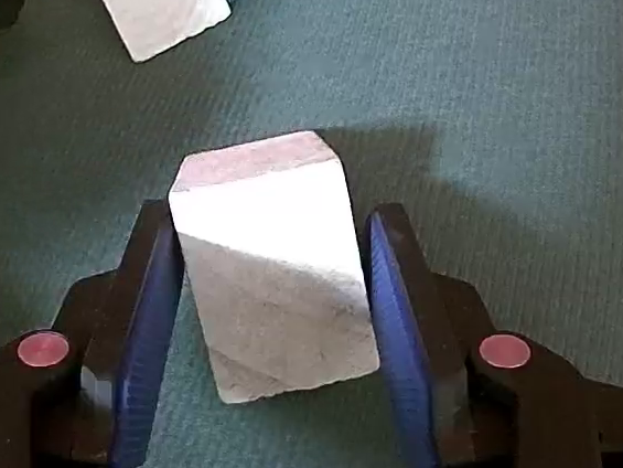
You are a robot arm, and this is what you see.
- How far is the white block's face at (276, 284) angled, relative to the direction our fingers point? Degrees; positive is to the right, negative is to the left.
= 2
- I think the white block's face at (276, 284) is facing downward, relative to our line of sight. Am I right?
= yep
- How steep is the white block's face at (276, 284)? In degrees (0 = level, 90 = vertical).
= 49 degrees
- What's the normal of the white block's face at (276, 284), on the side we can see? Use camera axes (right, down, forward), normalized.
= [0.09, 0.35, -0.93]
